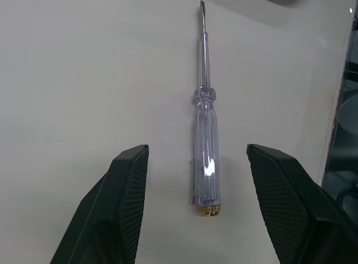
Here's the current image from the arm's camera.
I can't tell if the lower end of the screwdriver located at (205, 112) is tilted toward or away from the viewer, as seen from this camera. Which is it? toward
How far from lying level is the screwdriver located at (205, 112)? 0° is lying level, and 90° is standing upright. 2°
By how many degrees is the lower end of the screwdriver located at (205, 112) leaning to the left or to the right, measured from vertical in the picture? right by 1°
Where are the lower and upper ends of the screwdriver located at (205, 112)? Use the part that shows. (207, 216) and (202, 0)
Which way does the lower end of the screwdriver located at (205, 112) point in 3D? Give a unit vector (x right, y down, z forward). (-0.01, 0.96, -0.26)
